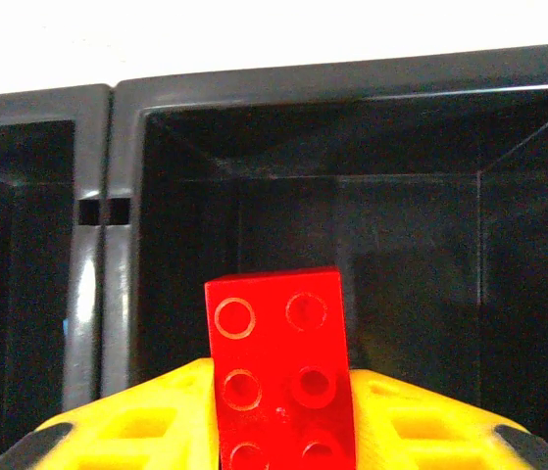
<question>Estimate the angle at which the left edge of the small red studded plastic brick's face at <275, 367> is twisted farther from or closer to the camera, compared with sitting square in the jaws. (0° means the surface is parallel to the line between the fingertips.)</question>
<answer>3° farther</answer>
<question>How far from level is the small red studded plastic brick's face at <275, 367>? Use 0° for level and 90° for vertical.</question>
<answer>9°</answer>
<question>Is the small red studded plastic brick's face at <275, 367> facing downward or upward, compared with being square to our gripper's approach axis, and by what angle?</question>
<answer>25° up</answer>
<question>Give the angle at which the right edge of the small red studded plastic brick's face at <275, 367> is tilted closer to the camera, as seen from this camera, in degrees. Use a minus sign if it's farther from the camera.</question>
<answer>5</answer>
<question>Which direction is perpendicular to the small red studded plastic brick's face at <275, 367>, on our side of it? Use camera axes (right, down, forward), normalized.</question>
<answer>[-0.09, -0.02, -1.00]</answer>
